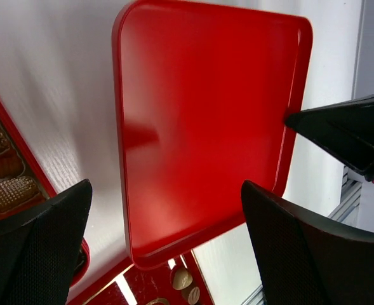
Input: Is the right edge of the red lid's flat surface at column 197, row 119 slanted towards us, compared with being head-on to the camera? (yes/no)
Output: no
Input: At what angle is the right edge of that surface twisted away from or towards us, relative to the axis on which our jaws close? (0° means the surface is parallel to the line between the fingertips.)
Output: 32 degrees away from us
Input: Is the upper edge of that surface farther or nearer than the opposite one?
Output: nearer
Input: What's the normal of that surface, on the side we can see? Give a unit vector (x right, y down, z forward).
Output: x=0.58, y=0.29, z=-0.76
